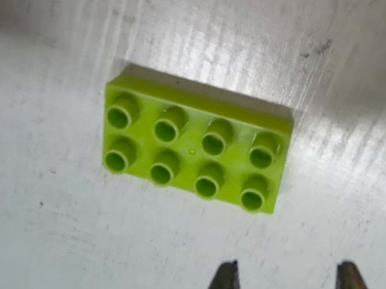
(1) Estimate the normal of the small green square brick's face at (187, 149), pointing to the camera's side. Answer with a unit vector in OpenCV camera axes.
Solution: x=-0.33, y=0.51, z=-0.80
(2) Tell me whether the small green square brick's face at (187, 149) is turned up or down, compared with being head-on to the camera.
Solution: Down
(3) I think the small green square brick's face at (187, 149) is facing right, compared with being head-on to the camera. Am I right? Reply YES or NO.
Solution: NO
